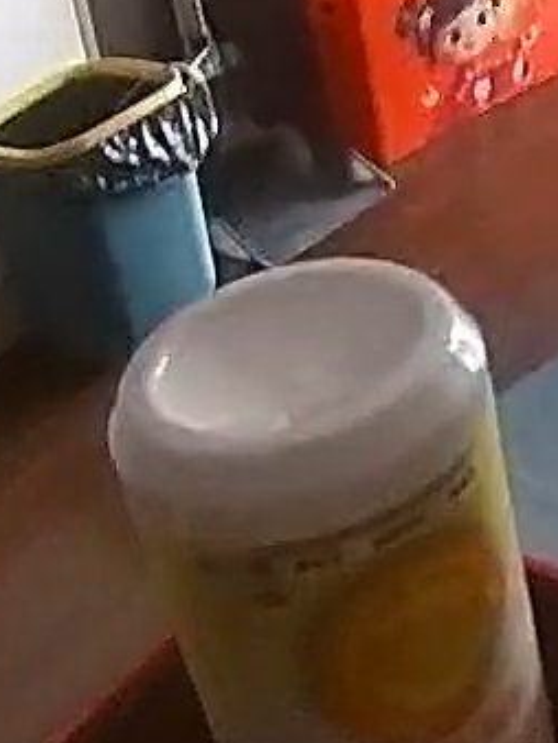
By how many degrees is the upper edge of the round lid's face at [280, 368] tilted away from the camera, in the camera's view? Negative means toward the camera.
55

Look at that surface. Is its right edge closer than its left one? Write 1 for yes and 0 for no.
1

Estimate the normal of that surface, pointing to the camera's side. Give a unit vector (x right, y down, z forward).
(-0.26, -0.79, -0.55)

